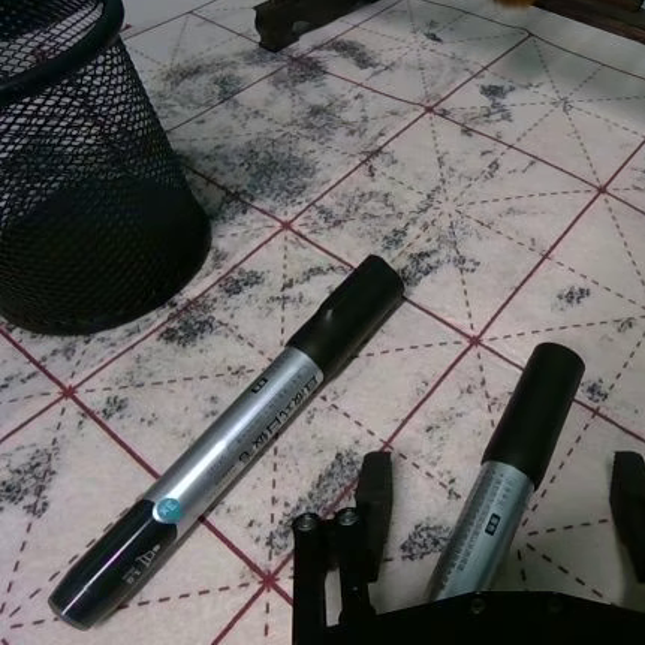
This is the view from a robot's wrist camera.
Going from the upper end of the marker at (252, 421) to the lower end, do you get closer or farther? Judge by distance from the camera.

closer

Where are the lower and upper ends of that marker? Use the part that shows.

(65, 622) and (393, 269)

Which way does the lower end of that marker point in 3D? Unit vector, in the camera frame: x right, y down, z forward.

[-0.64, 0.69, -0.32]

